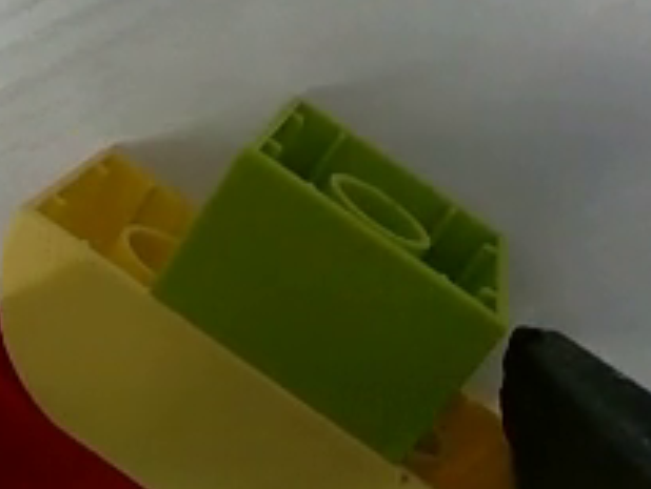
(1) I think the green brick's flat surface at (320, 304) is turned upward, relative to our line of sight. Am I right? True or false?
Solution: False.
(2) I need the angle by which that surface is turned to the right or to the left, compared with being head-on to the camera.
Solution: 6° left.
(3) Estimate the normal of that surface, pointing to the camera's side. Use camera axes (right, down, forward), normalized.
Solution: [-0.10, 0.23, -0.97]
